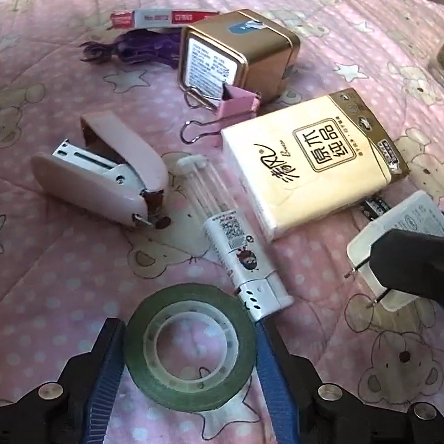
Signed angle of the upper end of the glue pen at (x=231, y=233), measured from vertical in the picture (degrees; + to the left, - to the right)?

29

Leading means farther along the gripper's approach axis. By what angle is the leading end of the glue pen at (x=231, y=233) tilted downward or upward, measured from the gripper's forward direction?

40 degrees upward.

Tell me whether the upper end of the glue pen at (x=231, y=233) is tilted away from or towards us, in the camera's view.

Away from us.

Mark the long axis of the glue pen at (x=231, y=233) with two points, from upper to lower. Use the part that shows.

(x=186, y=155) and (x=274, y=313)

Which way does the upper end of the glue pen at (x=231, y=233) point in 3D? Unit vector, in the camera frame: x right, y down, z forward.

x=-0.41, y=-0.74, z=0.52

